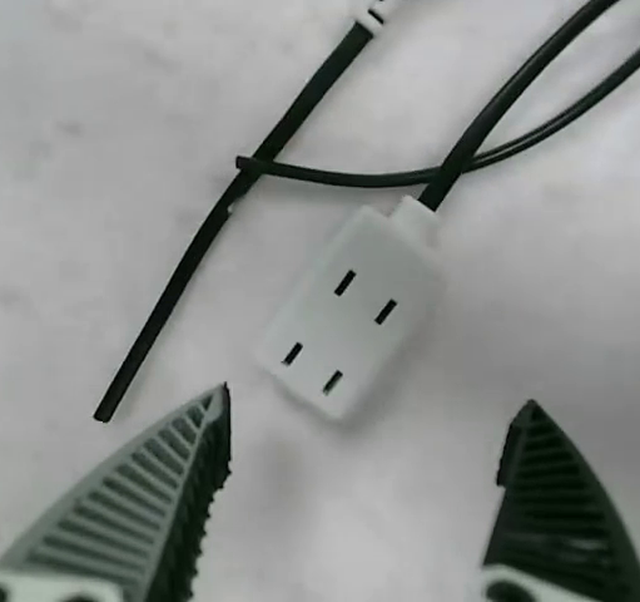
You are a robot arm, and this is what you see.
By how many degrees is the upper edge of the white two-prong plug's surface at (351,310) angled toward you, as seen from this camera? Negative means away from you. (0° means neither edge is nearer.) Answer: 10
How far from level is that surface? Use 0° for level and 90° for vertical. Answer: 3 deg
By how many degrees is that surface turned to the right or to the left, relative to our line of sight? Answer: 2 deg left
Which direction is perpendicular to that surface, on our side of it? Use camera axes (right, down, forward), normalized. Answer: [-0.09, 0.15, -0.98]
